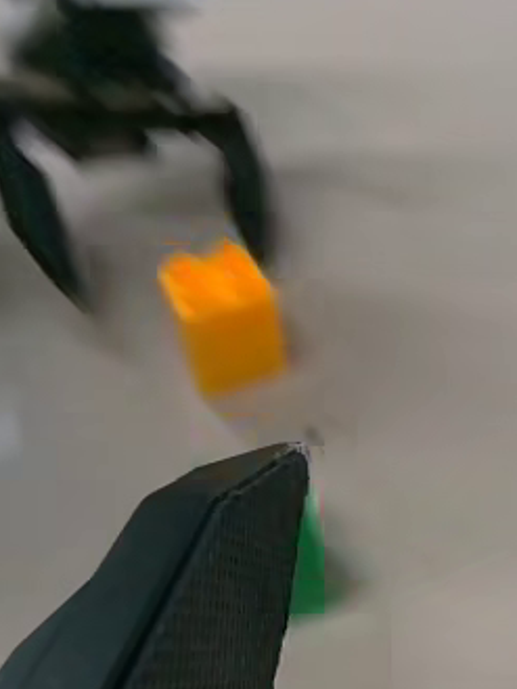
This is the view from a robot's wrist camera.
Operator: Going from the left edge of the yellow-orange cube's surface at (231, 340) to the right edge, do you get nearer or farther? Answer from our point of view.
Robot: Farther.
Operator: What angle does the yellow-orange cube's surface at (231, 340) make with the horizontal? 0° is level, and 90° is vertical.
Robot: 90 deg.
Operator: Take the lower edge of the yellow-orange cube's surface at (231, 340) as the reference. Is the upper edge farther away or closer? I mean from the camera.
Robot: Closer.
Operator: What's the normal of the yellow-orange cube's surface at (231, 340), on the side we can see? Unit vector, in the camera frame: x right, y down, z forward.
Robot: (0.33, 0.56, -0.76)
